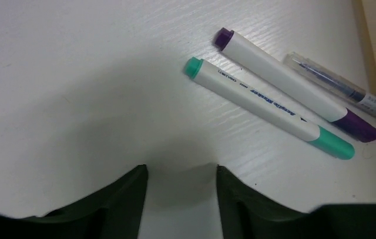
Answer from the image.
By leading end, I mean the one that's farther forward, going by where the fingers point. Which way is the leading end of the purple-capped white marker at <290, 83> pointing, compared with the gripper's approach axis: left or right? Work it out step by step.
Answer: Ends: left <218, 33>; right <373, 141>
Axis, right to left (right, down, forward): [-0.86, -0.50, -0.12]
Fingers: [0.00, -0.70, 0.71]
Result: left
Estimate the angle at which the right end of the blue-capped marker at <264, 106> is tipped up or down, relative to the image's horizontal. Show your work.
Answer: Ends: right <352, 156>; left <186, 63>
Result: 29 degrees down
